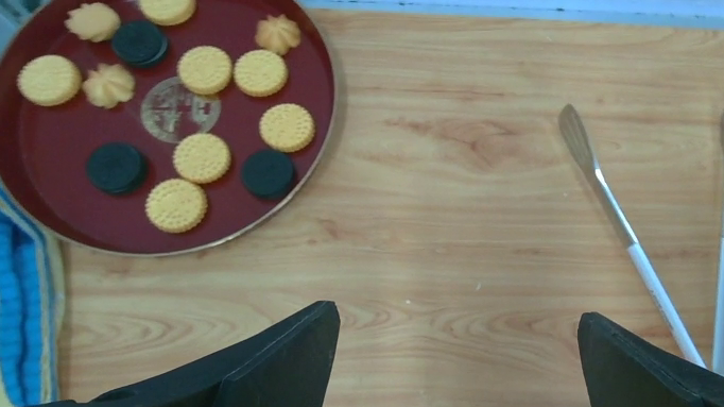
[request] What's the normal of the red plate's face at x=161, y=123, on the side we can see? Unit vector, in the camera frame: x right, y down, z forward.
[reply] [-0.12, -0.35, -0.93]
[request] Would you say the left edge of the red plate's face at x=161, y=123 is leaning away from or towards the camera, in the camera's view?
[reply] Away
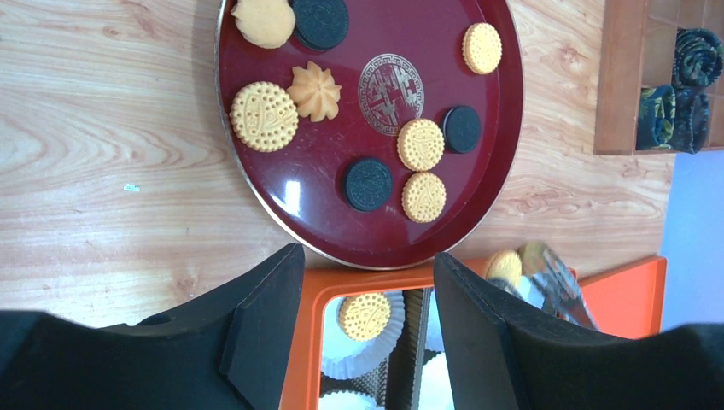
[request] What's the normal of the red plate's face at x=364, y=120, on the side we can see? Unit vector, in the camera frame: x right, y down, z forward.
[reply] [0.50, 0.11, -0.86]
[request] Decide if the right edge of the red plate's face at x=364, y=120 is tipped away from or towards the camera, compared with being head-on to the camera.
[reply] Away
